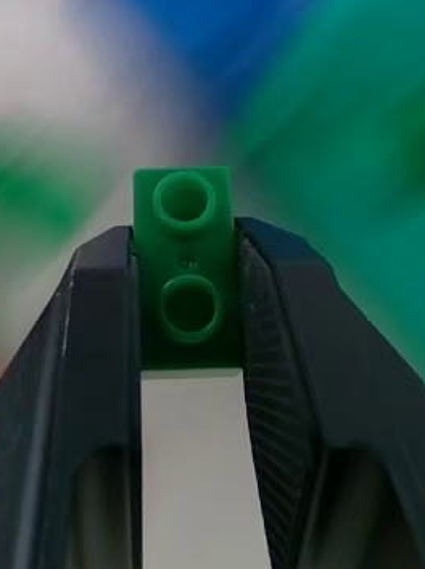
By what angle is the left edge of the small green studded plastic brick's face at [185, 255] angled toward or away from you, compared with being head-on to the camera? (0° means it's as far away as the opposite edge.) 4 deg toward
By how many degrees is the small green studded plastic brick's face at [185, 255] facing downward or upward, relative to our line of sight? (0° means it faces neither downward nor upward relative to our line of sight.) 17 deg up
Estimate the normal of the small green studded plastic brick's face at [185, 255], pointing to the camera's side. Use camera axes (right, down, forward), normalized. (0.10, -0.25, -0.96)
